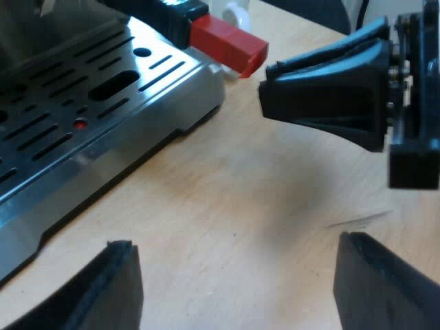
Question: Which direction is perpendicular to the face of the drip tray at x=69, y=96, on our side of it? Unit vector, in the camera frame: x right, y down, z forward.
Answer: x=0.11, y=-0.69, z=-0.72

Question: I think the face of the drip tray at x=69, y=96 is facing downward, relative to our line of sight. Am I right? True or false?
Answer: false

